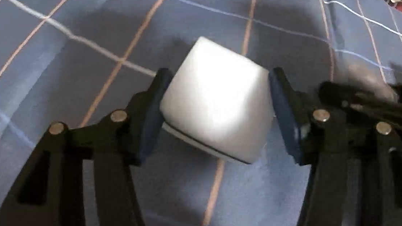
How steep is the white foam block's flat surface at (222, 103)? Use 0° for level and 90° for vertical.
12°
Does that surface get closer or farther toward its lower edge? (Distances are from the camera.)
closer
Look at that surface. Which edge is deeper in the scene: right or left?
the right edge
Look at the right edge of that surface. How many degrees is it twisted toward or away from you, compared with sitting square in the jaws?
15° away from me
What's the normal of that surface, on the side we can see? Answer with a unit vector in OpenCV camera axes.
[0.19, -0.19, -0.96]
